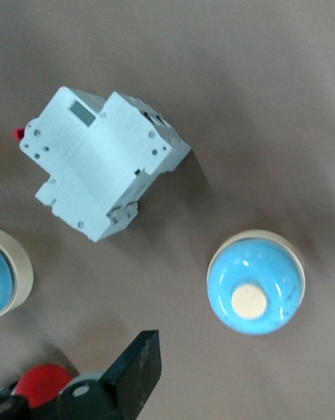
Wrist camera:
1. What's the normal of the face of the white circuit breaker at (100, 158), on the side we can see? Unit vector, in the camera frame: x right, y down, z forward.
x=-0.36, y=0.17, z=-0.92
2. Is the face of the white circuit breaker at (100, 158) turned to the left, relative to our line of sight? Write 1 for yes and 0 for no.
1
